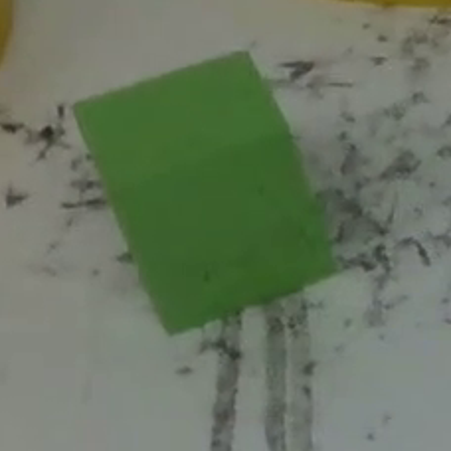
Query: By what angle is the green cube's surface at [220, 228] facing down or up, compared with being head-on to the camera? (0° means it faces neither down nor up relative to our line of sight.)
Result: Down by 29 deg
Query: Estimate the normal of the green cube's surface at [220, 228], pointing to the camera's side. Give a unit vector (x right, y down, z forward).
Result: x=0.16, y=0.48, z=-0.86
